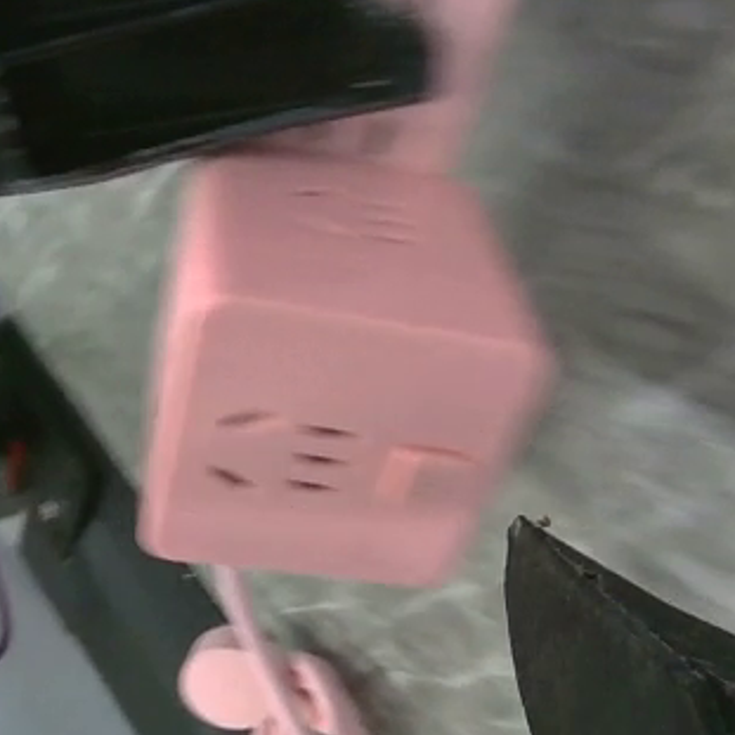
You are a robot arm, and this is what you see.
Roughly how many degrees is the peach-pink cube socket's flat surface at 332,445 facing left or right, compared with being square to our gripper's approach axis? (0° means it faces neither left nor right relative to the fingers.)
2° right.

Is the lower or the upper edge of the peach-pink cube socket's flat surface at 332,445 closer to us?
Upper.

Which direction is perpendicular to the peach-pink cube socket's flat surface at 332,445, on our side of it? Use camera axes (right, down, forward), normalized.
[0.10, 0.55, -0.83]

